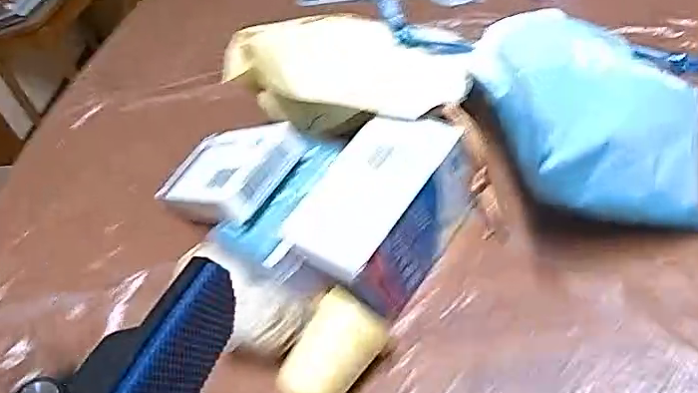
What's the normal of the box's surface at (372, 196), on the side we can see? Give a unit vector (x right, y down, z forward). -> [-0.32, -0.59, -0.74]
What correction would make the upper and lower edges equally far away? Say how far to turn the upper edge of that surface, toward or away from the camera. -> Turn it 38° toward the camera.
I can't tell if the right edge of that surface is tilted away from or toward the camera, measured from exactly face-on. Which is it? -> Toward.
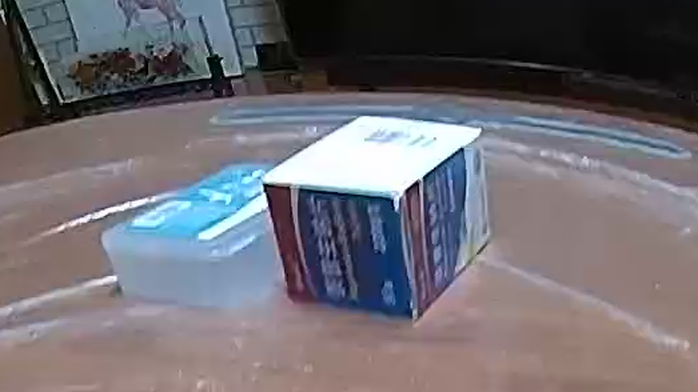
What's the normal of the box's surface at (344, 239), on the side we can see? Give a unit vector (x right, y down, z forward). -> [-0.41, 0.38, -0.83]
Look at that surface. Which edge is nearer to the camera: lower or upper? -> Upper.
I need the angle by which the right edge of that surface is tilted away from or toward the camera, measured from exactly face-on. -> 28° toward.
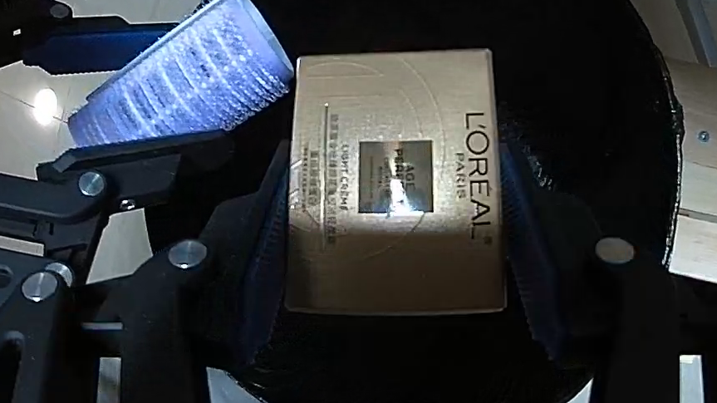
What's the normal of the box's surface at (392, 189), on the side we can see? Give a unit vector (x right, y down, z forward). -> [-0.17, -0.13, -0.98]
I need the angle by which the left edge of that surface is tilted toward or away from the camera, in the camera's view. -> 6° away.
